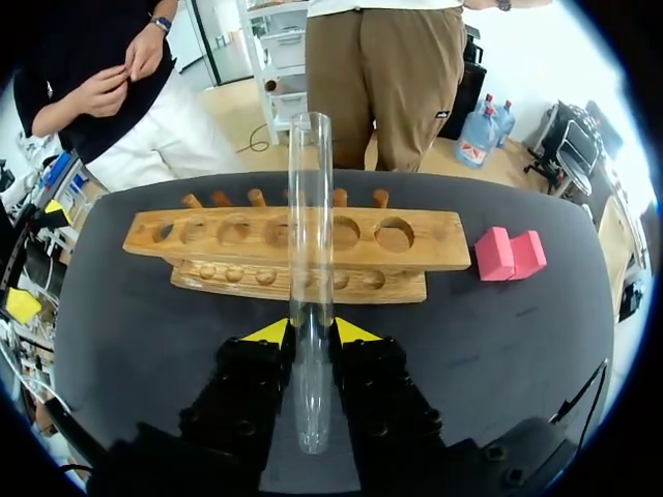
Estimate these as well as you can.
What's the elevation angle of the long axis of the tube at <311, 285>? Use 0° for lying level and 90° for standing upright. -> 23°
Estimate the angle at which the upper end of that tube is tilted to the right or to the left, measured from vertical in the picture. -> 0°
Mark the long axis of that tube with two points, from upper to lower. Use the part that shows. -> <312, 113> and <313, 454>
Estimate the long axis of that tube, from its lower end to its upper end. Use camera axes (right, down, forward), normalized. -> [-0.01, -1.00, 0.05]
